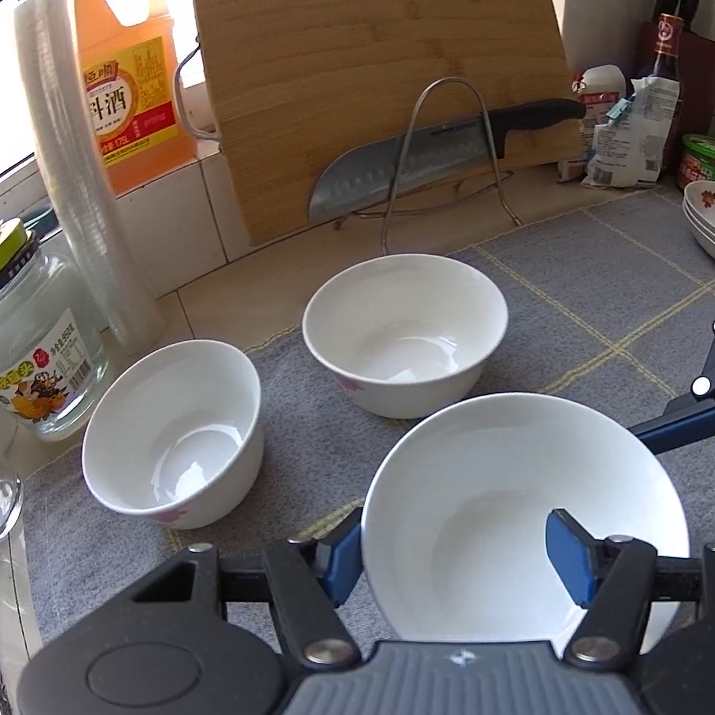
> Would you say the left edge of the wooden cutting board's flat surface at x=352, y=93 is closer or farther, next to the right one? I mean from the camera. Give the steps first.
Normal (right, down, forward): x=0.39, y=0.24, z=-0.89
Result: closer
